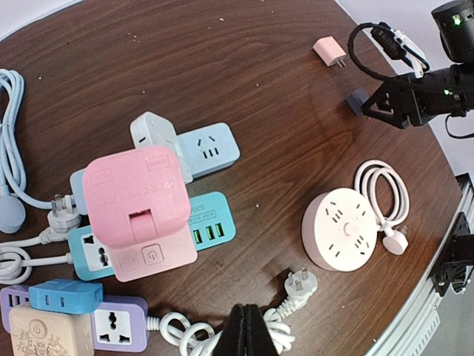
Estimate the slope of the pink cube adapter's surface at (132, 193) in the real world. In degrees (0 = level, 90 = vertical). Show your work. Normal (right, down, forward): x=0.28, y=-0.20, z=-0.94
Up: x=0.26, y=-0.25, z=-0.93
Result: 3°
